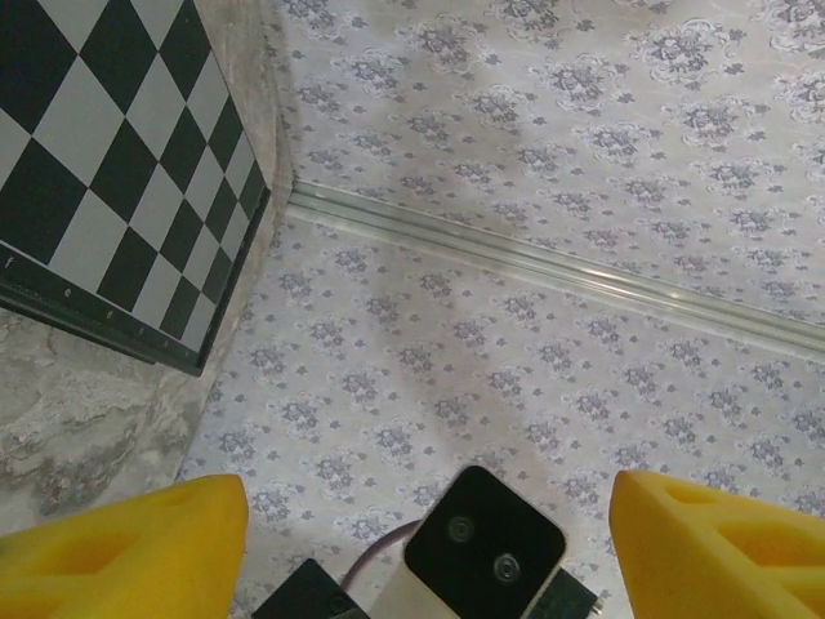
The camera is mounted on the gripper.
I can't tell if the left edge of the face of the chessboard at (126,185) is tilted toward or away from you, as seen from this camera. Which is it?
toward
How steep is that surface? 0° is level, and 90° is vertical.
0 deg
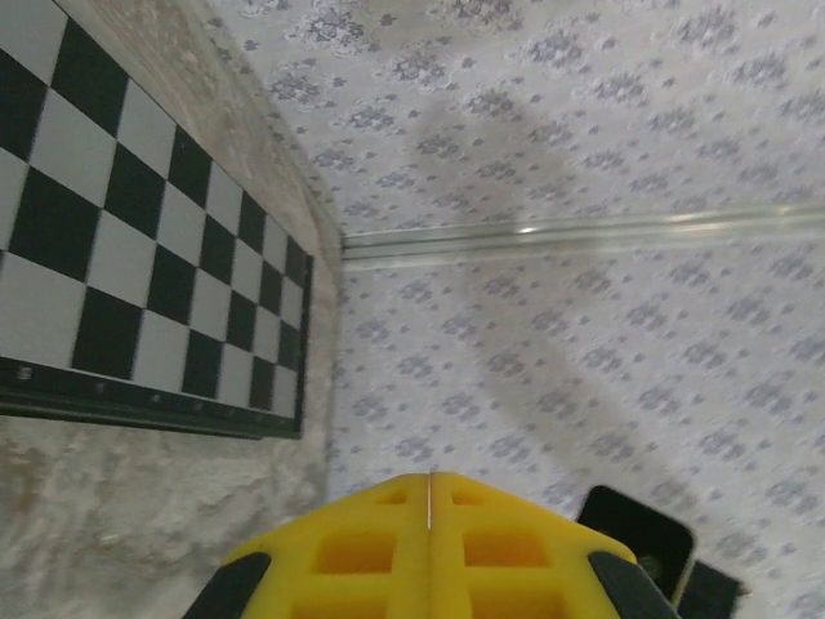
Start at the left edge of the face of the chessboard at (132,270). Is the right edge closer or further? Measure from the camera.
further
